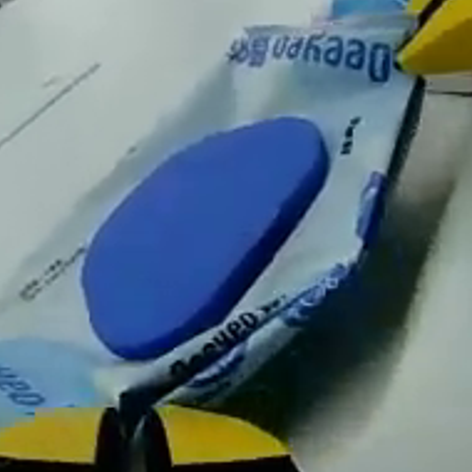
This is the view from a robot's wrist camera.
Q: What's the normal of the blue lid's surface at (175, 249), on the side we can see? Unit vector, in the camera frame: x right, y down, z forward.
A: (-0.29, -0.66, -0.69)
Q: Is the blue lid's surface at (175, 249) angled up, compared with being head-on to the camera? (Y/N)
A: Y
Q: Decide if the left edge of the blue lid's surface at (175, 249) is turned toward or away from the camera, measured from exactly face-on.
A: away from the camera
